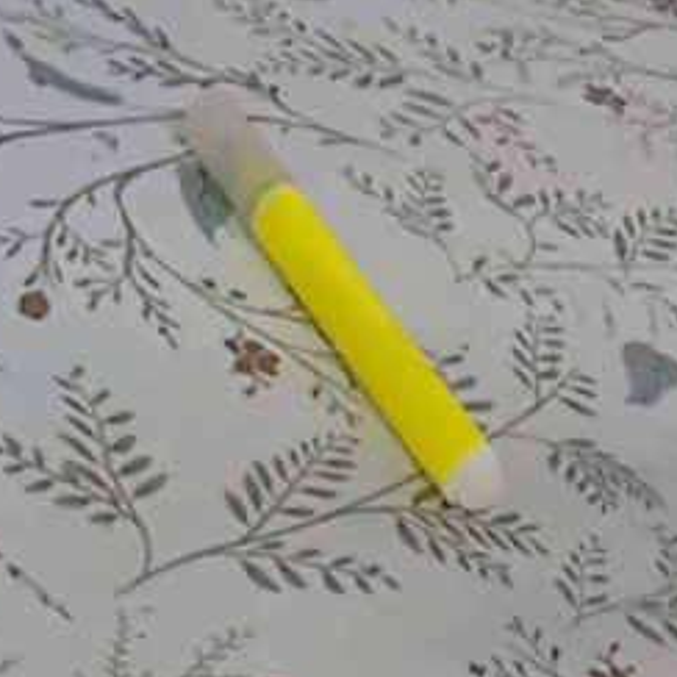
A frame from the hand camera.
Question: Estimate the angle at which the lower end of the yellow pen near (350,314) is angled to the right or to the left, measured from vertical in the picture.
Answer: right by 36°

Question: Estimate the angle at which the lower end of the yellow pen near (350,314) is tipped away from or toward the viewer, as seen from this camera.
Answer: toward by 44°

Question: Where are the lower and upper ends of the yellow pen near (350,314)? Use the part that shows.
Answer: (492,508) and (193,100)

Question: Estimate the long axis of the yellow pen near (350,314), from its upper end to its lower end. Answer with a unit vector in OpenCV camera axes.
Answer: x=0.45, y=0.57, z=-0.68

